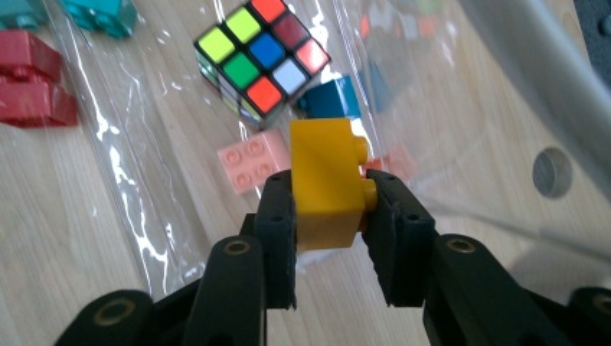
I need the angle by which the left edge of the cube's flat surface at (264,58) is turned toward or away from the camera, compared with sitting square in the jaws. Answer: 14° toward the camera
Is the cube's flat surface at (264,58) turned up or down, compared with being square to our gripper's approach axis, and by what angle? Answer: 18° up
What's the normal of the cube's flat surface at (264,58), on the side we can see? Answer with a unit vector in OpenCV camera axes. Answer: x=0.24, y=-0.01, z=-0.97
